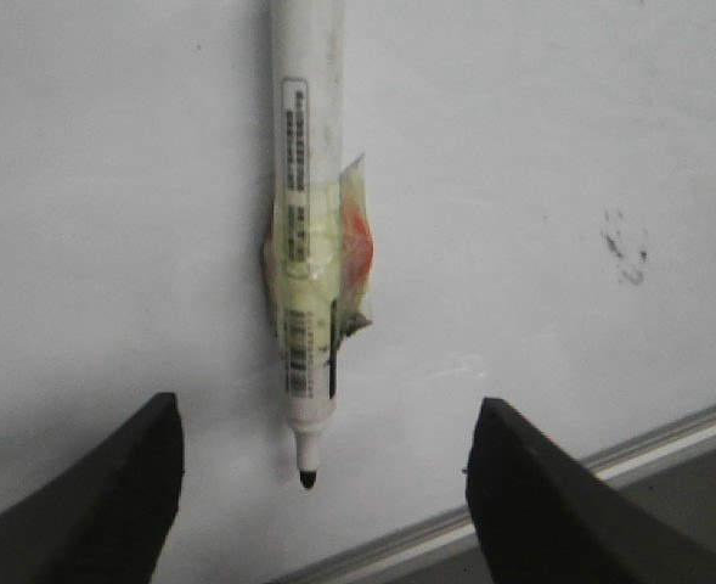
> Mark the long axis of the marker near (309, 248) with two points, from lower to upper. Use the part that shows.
(309, 488) and (308, 0)
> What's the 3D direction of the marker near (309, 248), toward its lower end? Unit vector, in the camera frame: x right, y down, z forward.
[-0.03, 0.92, 0.40]
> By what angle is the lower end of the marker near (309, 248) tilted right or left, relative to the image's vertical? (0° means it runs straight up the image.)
0 deg
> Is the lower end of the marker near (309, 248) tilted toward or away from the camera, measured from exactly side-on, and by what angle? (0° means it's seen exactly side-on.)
away from the camera by 23 deg
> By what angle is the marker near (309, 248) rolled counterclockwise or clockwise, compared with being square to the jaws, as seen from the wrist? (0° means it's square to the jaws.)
counterclockwise by 2 deg
